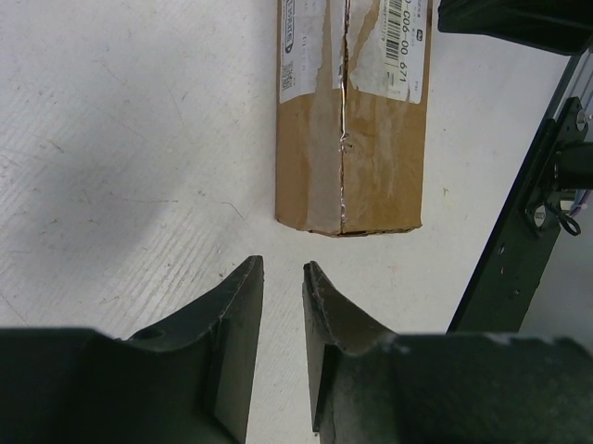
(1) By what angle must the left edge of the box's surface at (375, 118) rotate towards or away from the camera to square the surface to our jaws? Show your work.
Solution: Normal (right, down, forward): x=0.53, y=0.11, z=-0.84
Line between the fingertips: x=1.00, y=0.01, z=-0.01
Result: Turn it away from the camera by 32 degrees
